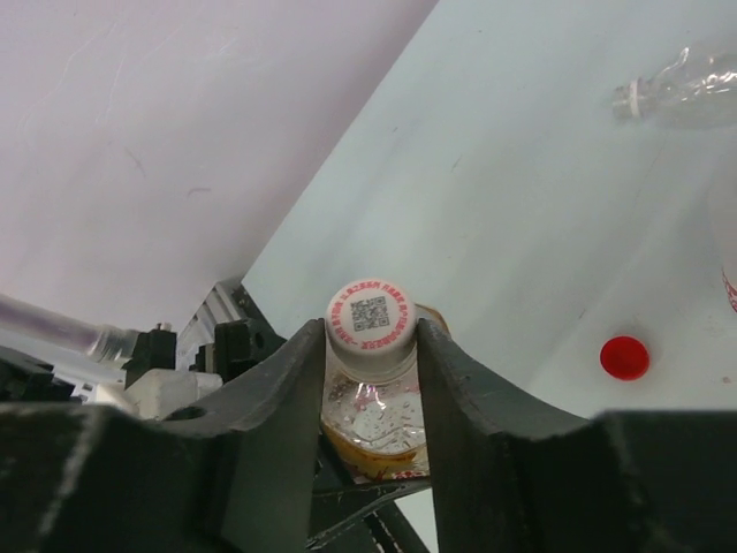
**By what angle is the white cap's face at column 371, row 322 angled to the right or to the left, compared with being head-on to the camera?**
To the left by 7°.

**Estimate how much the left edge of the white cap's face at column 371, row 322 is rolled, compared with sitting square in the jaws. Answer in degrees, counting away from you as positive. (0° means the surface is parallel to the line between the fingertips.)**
5

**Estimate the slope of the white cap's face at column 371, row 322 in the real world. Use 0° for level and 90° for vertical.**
32°.

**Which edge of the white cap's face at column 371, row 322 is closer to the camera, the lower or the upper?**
The lower edge.

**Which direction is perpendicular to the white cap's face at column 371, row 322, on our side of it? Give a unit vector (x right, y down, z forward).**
[-0.11, -0.53, -0.84]

